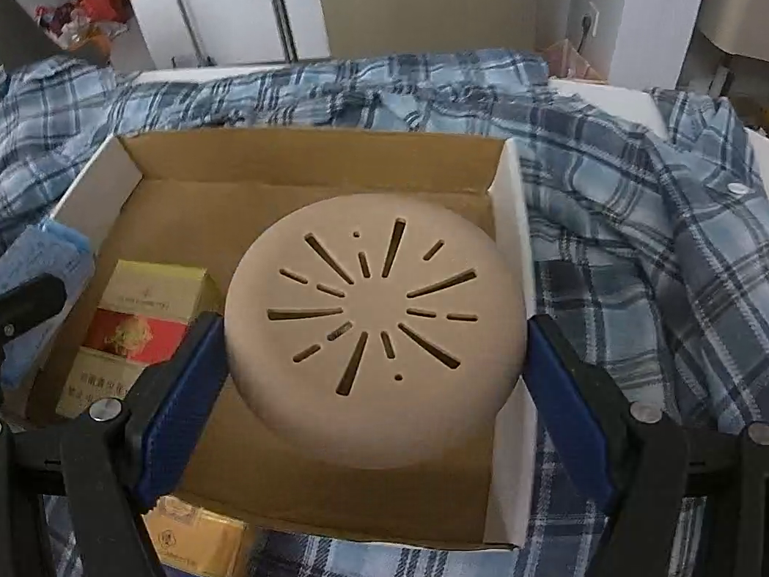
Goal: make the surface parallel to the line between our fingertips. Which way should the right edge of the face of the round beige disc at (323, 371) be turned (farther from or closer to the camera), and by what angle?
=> turn it farther from the camera by 2°
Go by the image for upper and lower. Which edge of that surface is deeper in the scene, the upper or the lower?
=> the upper edge
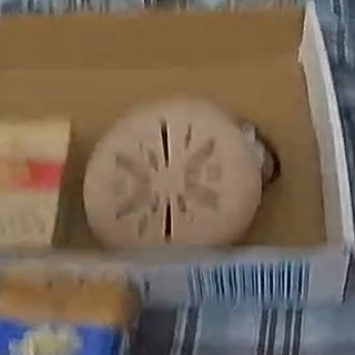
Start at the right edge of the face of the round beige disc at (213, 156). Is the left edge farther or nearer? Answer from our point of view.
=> farther
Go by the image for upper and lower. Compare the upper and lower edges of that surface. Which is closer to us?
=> the lower edge
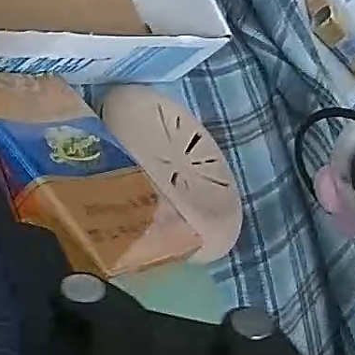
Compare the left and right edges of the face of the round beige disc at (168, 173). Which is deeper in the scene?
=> the right edge
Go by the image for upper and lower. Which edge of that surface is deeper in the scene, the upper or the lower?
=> the upper edge
